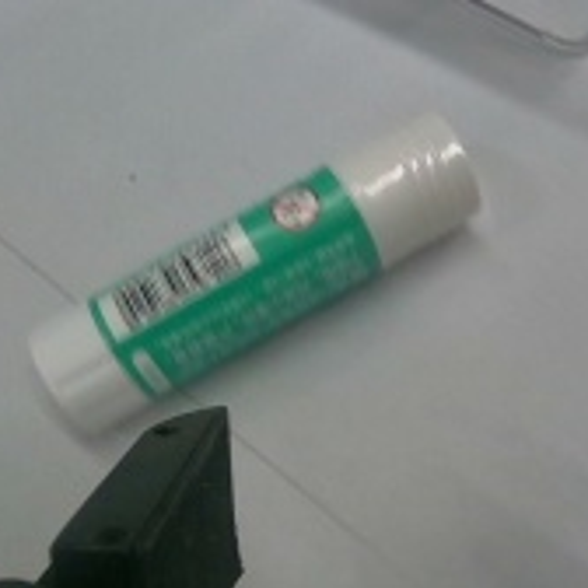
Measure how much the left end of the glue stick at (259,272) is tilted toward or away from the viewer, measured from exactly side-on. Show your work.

Ends: left (48,390); right (466,157)
Axis, right to left (right, down, forward): x=-0.87, y=0.49, z=-0.07
Result: toward the viewer by 3°

